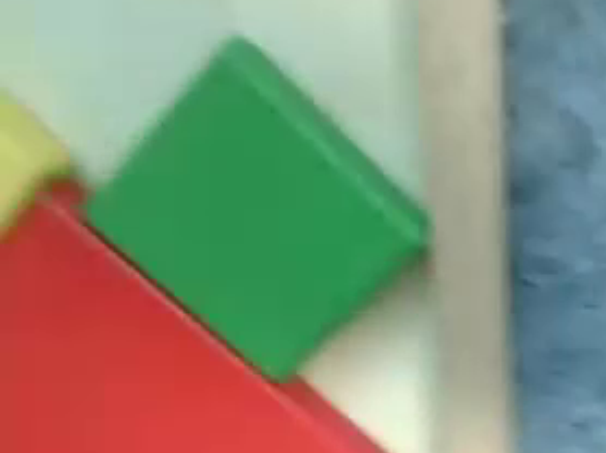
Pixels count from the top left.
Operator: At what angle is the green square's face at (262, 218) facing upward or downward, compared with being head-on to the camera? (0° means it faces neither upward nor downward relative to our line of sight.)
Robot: Downward by 17 deg
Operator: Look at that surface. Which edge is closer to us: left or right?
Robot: The right edge
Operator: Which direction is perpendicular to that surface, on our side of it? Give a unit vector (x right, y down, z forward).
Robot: [-0.32, 0.27, -0.91]
